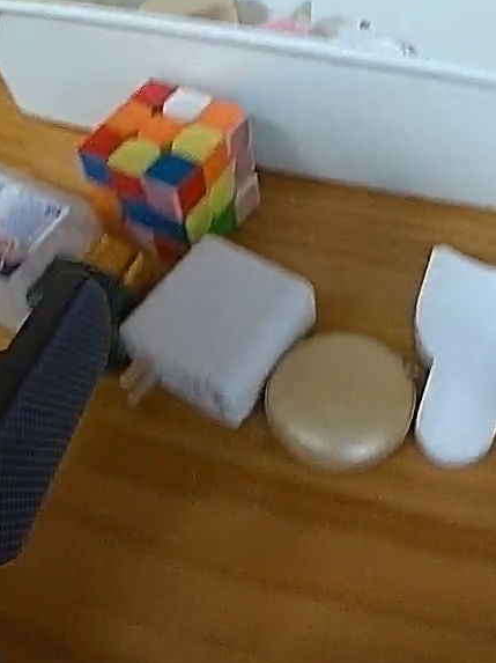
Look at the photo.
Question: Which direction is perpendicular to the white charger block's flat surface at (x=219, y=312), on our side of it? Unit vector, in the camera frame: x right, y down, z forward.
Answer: (-0.10, -0.50, -0.86)

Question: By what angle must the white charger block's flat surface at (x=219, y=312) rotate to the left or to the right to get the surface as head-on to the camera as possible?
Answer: Turn it to the right by 9 deg

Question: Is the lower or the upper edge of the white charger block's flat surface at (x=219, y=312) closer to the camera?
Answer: The lower edge

